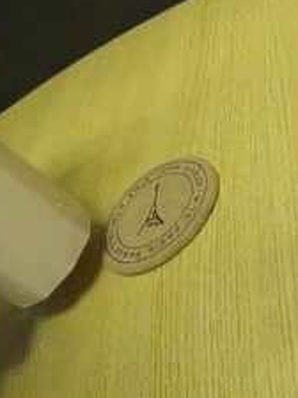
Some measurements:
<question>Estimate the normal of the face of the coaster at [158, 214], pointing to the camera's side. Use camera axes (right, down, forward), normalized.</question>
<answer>(-0.63, -0.59, -0.50)</answer>
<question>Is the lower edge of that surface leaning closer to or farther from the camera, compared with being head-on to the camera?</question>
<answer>closer</answer>
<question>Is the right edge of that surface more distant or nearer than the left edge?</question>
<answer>nearer</answer>
